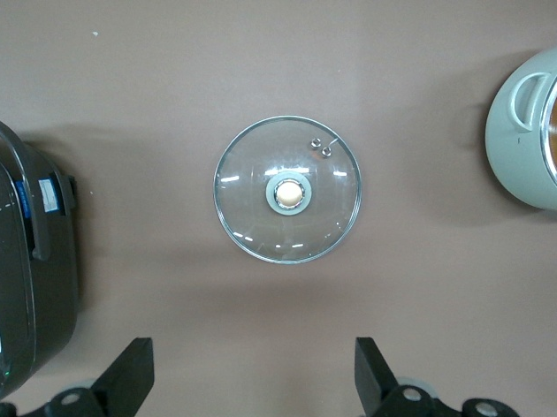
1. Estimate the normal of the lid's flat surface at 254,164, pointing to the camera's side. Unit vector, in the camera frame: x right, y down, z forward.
[0.02, 0.12, -0.99]
